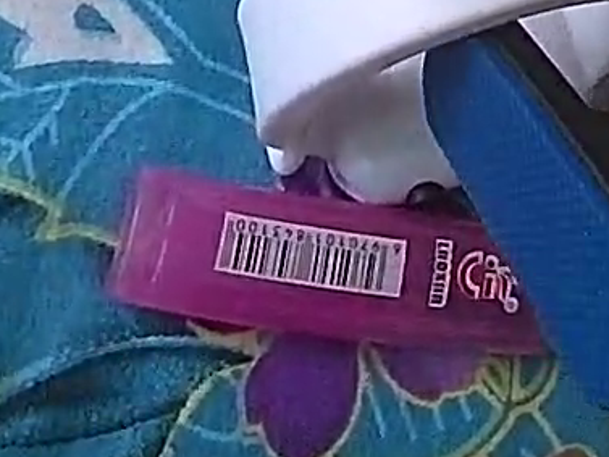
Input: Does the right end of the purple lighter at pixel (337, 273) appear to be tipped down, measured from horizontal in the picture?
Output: Yes.
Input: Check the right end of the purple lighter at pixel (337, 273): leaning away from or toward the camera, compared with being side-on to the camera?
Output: Away.
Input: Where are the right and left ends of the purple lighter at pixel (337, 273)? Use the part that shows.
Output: (554, 302) and (122, 227)
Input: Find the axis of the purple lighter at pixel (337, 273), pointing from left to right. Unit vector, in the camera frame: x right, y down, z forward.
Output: x=0.93, y=0.22, z=0.30
